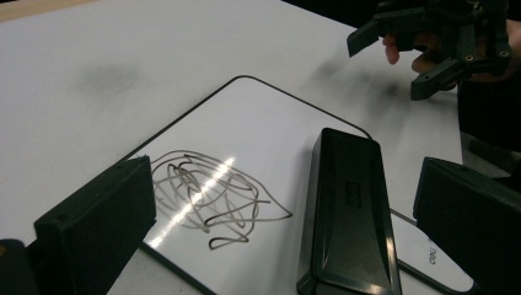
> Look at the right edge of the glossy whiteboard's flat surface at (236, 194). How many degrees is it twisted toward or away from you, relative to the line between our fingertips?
Away from me by 11°
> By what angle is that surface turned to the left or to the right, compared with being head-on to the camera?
To the right by 8°
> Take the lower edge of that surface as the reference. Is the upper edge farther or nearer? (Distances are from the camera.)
Farther
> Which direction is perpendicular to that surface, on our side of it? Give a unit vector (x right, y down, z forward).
x=0.19, y=-0.68, z=-0.71
